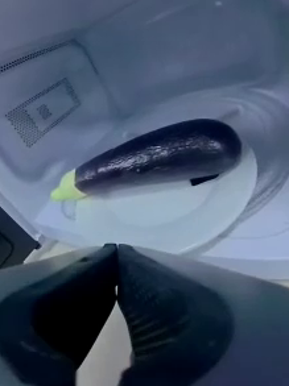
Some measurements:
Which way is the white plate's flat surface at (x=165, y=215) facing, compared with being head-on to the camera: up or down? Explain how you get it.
Normal (right, down, forward): [-0.39, -0.59, -0.70]
Result: Up.
